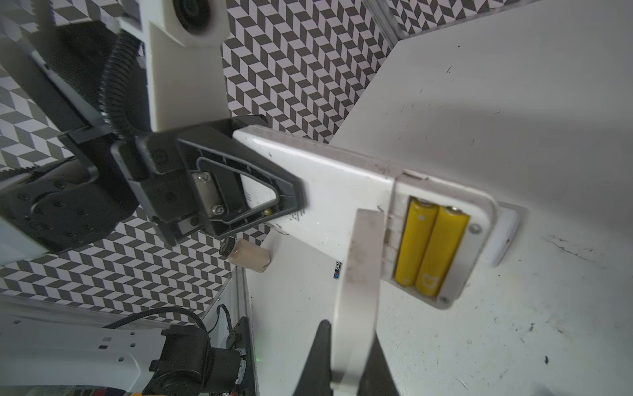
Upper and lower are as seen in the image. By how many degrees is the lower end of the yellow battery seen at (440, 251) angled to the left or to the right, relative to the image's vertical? Left by 21 degrees.
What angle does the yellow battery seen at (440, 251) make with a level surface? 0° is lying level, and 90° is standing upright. 41 degrees.
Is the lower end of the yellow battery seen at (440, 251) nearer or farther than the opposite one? Farther.
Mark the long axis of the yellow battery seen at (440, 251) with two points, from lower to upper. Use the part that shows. (424, 295) and (457, 208)
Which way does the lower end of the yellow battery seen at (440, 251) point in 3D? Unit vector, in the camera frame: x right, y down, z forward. (0.00, 0.85, 0.52)
